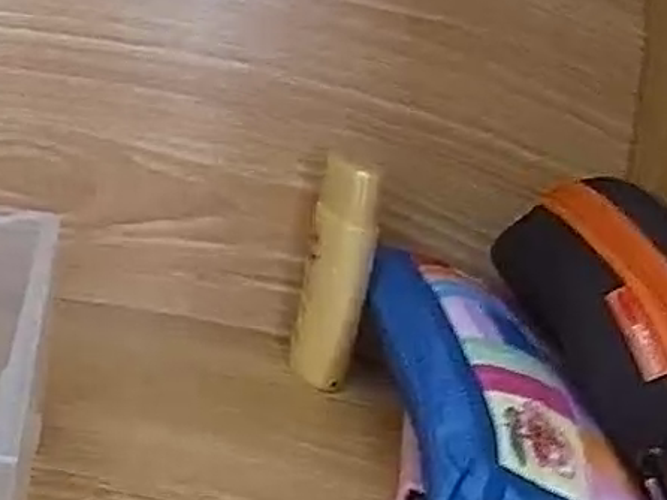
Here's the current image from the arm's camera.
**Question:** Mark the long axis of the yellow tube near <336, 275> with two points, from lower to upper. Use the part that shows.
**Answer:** <314, 389> and <352, 160>

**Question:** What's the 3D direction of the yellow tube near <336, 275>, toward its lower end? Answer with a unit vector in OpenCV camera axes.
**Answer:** (-0.21, 0.94, 0.27)

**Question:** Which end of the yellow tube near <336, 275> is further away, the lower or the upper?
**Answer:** lower

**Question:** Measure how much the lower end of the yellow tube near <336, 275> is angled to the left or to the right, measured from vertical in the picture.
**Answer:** 9 deg left

